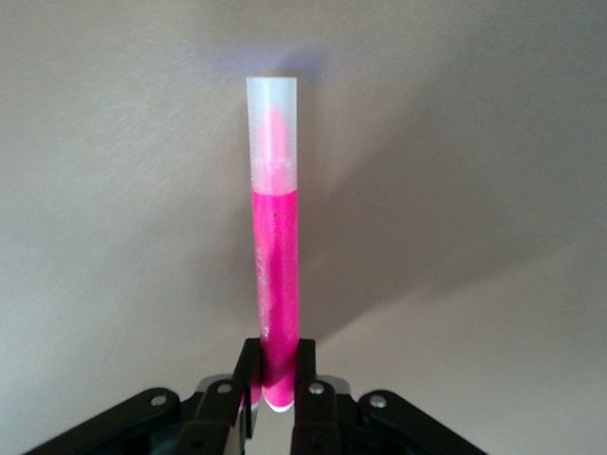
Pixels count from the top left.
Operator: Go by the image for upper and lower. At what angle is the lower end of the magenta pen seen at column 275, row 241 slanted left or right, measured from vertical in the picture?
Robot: 2° right
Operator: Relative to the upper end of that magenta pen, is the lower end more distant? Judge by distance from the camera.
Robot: yes
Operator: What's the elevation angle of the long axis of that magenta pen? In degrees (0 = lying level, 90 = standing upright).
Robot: 6°
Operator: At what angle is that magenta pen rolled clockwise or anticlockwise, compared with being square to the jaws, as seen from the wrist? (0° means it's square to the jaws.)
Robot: 0°
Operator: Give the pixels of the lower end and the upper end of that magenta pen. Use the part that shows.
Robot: column 282, row 410 and column 268, row 77
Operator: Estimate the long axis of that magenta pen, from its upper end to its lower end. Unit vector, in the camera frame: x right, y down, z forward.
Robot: x=0.01, y=0.95, z=0.32
